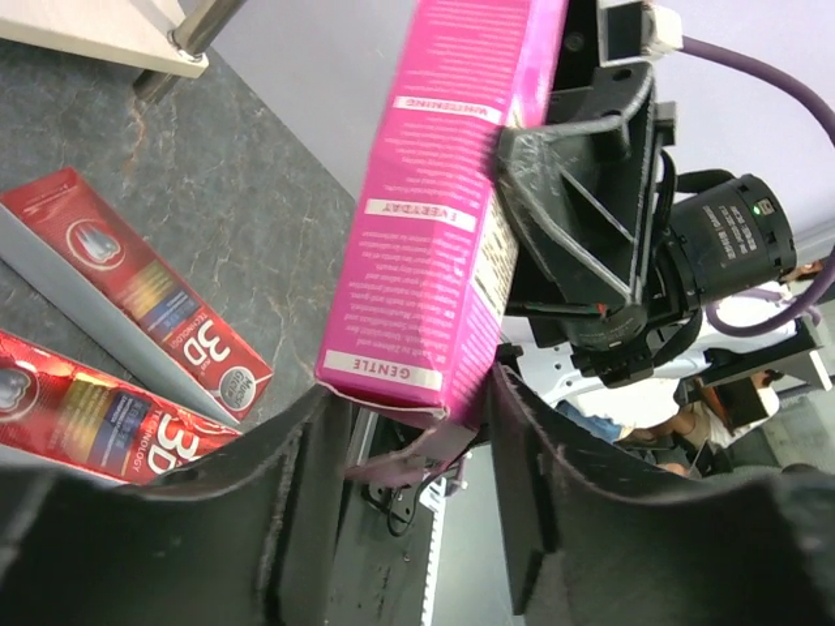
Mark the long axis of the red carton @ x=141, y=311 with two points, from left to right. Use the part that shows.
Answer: x=7, y=190 and x=251, y=410
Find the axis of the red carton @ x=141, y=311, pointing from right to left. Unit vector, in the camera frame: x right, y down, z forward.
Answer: [-0.61, -0.71, -0.34]
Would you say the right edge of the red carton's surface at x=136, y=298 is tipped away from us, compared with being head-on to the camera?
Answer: yes
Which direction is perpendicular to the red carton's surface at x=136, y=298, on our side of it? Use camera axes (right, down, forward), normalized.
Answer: [0.78, -0.38, -0.49]
